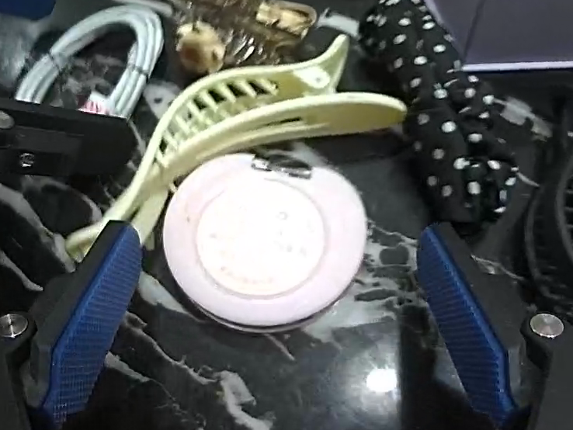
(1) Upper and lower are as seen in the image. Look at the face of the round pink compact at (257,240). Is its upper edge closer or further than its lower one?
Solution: Further.
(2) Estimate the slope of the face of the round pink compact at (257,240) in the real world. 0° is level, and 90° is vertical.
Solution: 1 degree.
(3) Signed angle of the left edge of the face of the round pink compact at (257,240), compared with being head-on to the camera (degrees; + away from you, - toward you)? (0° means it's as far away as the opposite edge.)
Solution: 5
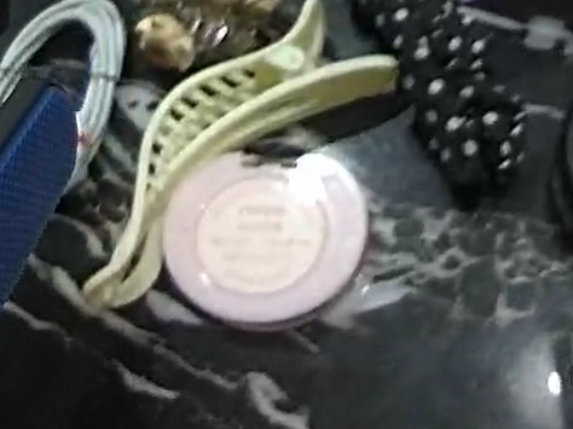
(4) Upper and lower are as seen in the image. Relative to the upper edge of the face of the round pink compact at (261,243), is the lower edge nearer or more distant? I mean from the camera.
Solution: Nearer.
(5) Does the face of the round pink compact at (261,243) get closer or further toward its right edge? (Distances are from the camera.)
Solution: Closer.
